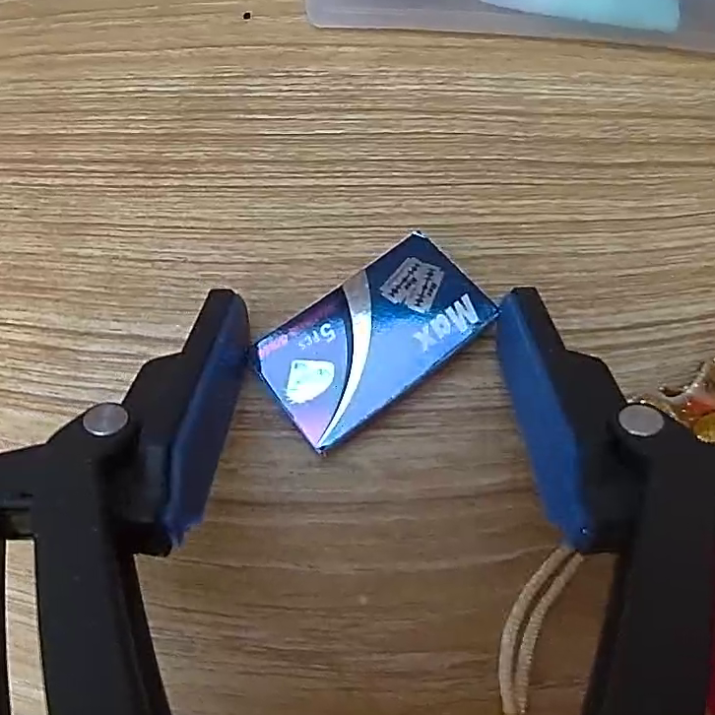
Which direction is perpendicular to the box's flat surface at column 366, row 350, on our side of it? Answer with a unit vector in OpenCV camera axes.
x=-0.04, y=-0.24, z=-0.97
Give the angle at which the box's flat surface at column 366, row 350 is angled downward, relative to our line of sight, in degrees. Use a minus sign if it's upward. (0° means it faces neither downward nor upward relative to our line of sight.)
-15
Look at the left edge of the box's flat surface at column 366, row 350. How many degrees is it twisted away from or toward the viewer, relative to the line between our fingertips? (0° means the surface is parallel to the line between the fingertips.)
away by 2 degrees
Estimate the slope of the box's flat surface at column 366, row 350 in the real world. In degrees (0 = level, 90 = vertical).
7 degrees
